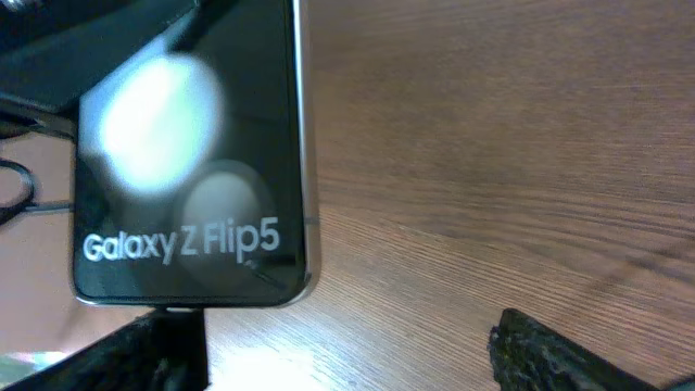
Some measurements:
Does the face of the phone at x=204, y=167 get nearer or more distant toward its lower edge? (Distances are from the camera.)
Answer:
Nearer.
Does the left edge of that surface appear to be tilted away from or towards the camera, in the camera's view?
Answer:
Away.
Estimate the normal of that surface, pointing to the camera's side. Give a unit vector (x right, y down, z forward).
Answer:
[-0.30, -0.10, -0.95]
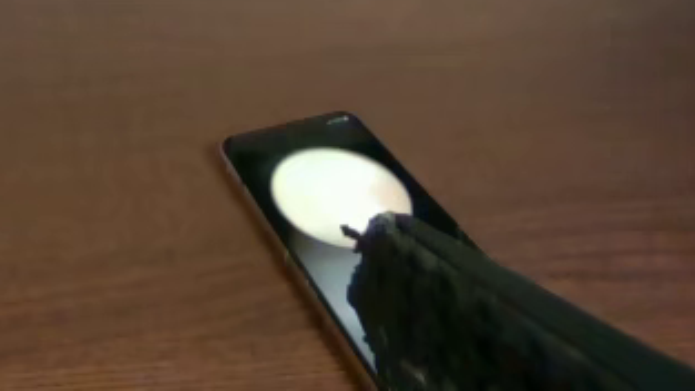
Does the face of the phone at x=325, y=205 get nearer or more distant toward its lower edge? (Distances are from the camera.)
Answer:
Nearer.
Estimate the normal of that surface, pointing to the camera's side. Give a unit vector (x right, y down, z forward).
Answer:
[0.12, -0.68, -0.72]
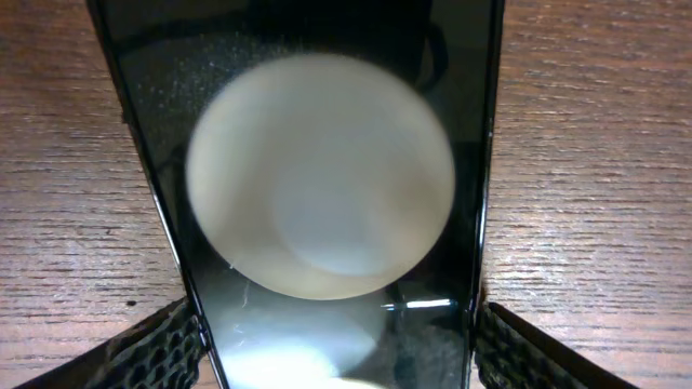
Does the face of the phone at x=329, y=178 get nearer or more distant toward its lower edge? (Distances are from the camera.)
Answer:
More distant.
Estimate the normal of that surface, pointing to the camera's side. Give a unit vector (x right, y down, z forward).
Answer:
[0.01, 0.38, -0.93]
